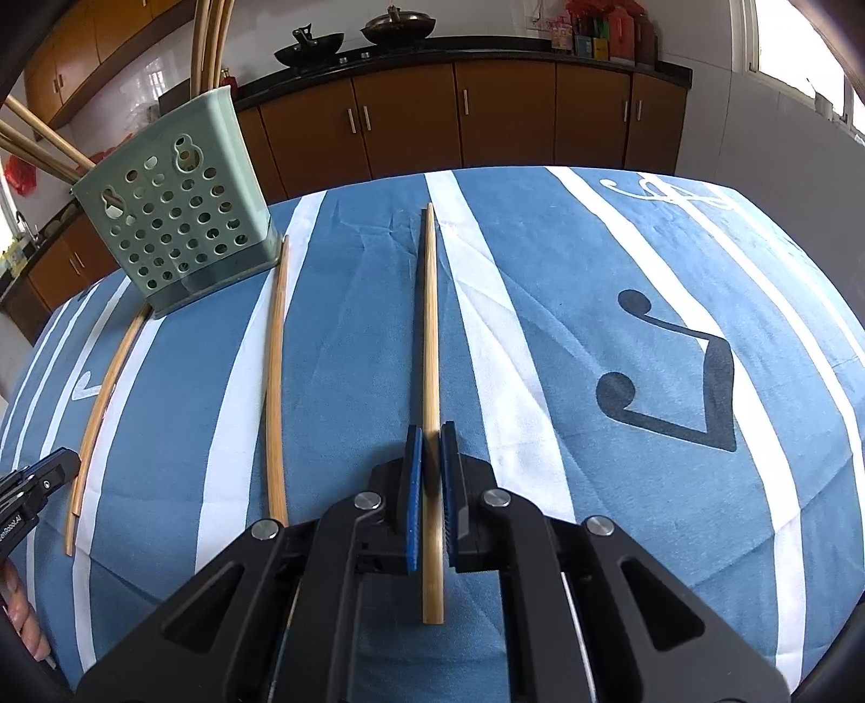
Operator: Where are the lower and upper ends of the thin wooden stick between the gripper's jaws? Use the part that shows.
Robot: x=433, y=624 and x=430, y=203
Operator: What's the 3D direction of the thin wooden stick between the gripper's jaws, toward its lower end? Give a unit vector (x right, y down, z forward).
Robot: x=0.01, y=0.78, z=-0.63
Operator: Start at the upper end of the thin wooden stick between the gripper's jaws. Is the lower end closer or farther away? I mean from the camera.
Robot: Closer.
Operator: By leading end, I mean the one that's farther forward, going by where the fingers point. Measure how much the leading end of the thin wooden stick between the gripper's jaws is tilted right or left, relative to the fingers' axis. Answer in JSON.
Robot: {"direction": "left", "degrees": 1}
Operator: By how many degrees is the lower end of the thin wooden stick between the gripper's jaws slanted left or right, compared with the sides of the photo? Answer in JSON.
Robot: {"direction": "none", "degrees": 0}
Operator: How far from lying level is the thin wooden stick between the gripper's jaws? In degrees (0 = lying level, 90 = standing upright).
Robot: 0°.
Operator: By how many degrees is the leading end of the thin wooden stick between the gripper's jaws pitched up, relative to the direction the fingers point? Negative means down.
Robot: 36
